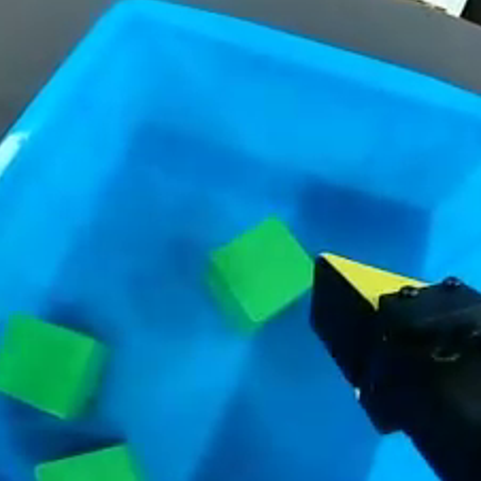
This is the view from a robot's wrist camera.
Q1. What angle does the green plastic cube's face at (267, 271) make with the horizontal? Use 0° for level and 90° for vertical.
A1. 7 deg

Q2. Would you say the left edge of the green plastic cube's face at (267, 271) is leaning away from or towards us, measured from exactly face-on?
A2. Towards us

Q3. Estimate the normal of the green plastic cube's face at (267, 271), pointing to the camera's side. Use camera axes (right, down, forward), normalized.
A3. x=0.11, y=-0.24, z=-0.96

